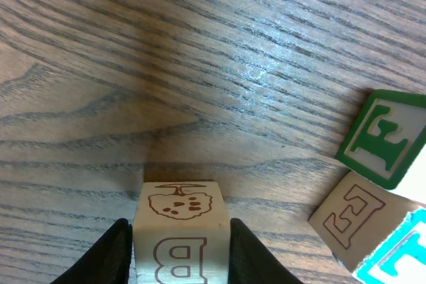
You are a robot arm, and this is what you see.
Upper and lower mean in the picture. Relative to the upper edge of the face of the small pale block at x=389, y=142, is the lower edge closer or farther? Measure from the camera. closer
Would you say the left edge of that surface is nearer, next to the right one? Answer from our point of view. no
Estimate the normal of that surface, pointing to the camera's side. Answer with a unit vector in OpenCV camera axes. [-0.93, -0.31, -0.20]
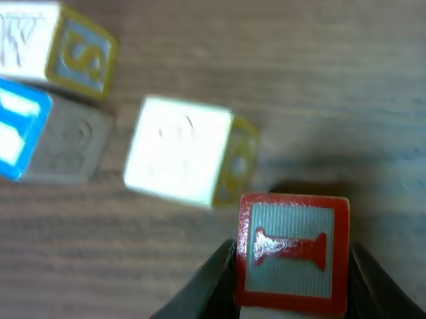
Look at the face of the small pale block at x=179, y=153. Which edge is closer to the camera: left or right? right
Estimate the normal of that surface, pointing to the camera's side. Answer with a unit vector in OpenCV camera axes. [-0.41, -0.12, -0.90]
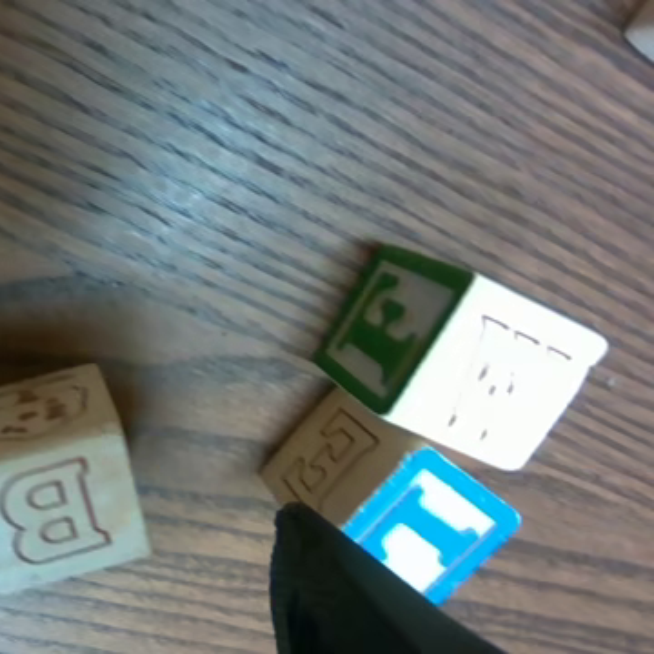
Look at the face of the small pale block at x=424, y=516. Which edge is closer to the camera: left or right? left
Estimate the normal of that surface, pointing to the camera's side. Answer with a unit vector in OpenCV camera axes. [0.45, 0.29, -0.84]
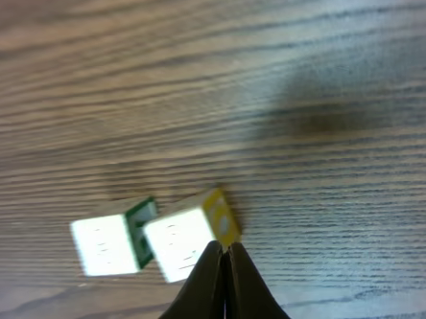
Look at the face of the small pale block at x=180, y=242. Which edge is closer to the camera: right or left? right
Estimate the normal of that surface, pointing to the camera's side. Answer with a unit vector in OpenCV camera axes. [-0.27, 0.13, -0.95]
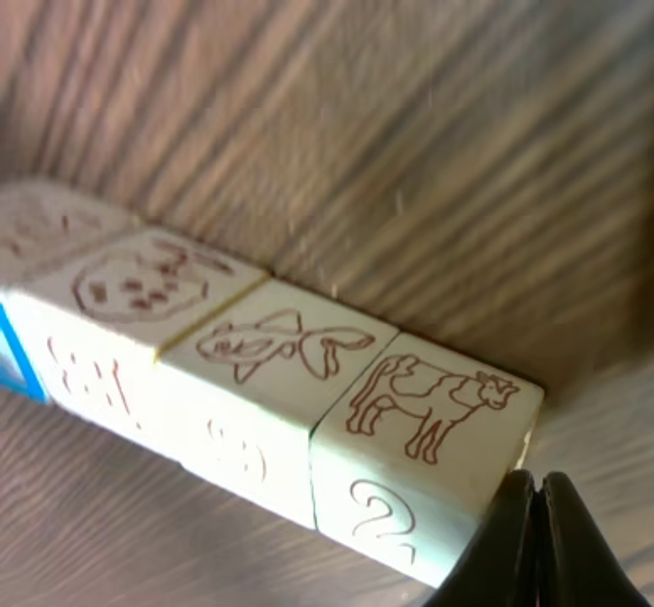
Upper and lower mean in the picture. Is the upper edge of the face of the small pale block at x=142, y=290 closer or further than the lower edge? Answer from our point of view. further
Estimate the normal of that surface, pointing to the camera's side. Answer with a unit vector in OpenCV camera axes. [-0.06, -0.72, -0.69]
